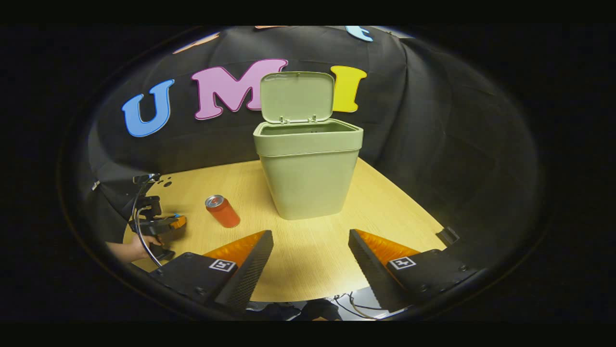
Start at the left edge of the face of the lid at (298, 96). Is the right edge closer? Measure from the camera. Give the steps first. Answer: Normal (right, down, forward): (0.22, 0.58, -0.78)
Result: nope
